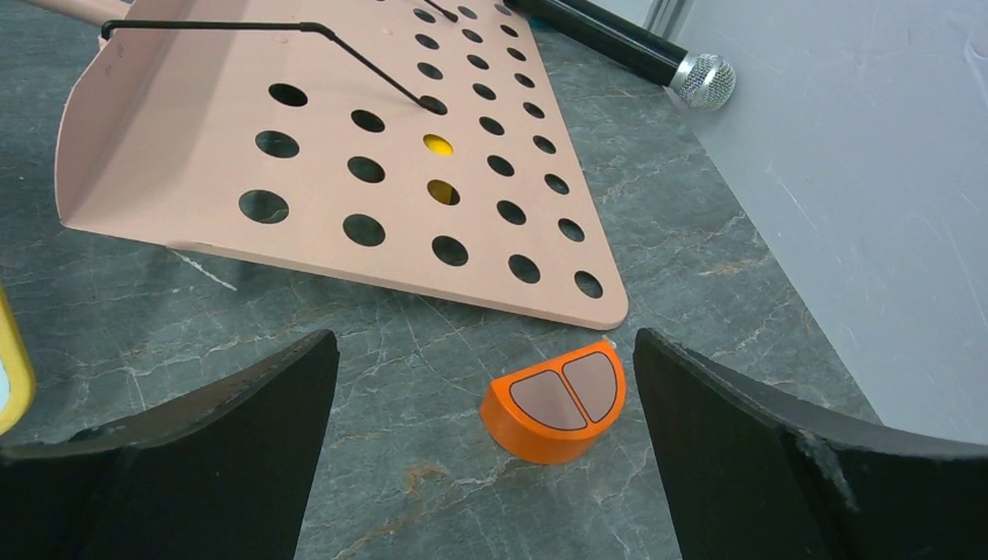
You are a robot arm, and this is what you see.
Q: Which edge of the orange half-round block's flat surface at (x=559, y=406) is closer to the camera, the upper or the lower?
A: Lower
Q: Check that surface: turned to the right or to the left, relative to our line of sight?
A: Right
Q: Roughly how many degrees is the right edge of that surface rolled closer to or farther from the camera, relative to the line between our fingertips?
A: 12 degrees farther
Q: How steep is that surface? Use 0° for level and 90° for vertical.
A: 2 degrees
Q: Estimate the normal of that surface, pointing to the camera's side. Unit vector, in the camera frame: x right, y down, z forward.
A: x=0.20, y=-0.60, z=-0.78
